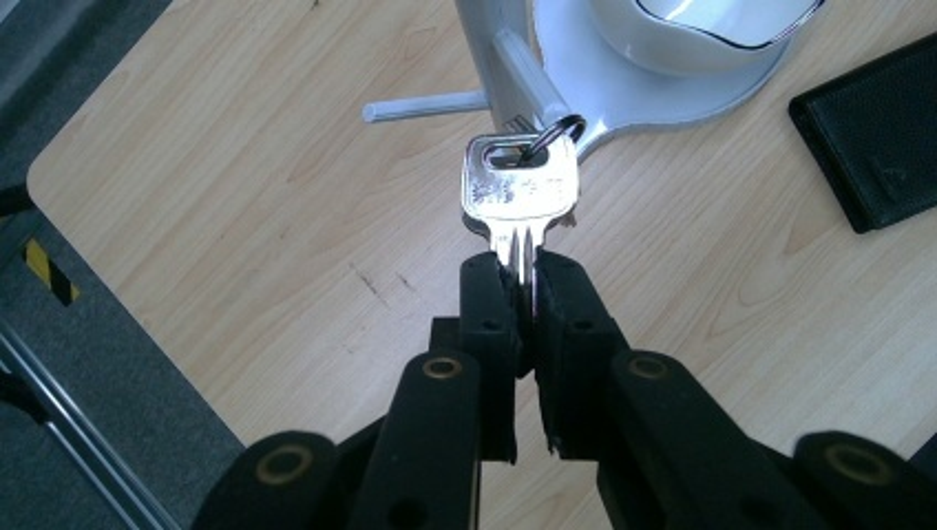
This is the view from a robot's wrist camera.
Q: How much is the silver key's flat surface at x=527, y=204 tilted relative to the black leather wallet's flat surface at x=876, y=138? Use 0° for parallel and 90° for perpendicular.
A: 6 degrees
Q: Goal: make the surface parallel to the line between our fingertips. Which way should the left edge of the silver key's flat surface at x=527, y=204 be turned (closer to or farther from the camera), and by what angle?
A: turn it 2 degrees closer to the camera
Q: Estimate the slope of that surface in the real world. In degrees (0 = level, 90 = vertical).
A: 7 degrees
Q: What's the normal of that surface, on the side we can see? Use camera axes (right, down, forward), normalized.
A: [-0.03, -0.05, -1.00]
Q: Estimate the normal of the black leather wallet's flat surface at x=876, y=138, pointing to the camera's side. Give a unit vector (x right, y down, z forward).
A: [-0.13, -0.09, -0.99]
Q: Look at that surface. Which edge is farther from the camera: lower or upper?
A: the upper edge
